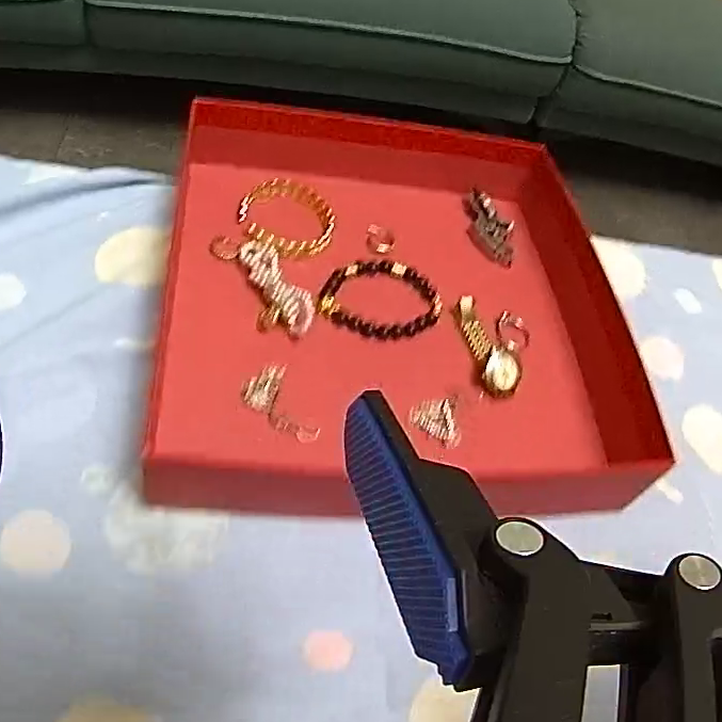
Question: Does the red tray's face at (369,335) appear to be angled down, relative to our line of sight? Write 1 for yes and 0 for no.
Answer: 0

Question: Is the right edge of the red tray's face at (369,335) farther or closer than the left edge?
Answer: farther

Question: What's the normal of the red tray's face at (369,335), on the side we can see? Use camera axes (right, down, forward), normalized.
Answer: [0.26, -0.57, -0.78]

